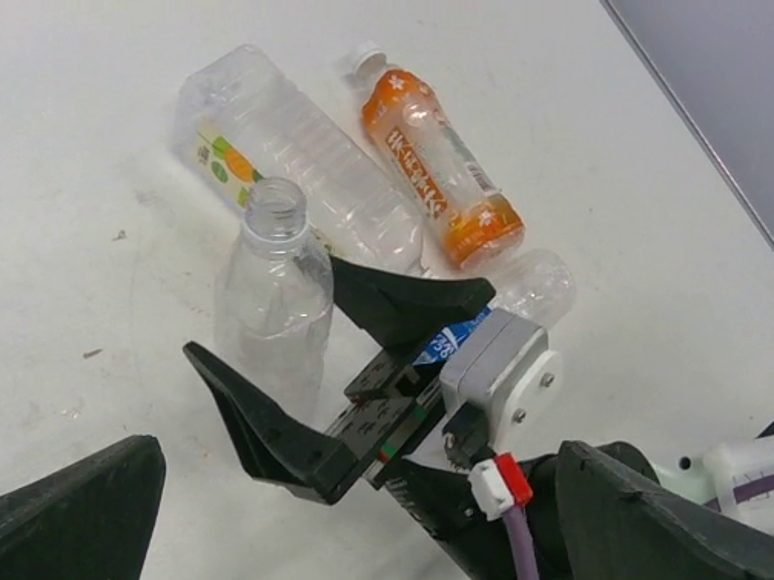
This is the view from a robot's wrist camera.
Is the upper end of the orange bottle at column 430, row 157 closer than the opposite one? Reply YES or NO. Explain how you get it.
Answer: Ends: upper column 359, row 48; lower column 496, row 259
Axis, lower to upper (right, down, forward): (-0.51, -0.83, 0.23)
Result: NO
